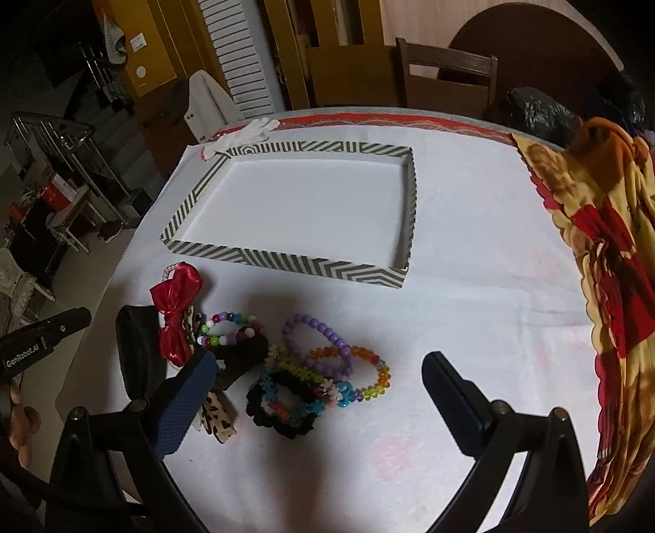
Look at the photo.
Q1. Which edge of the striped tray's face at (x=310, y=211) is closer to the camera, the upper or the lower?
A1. lower

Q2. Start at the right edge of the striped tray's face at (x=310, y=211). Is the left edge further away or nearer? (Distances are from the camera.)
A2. further away

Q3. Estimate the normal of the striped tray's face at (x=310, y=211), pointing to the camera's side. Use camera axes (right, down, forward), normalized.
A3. (-0.12, -0.54, -0.83)

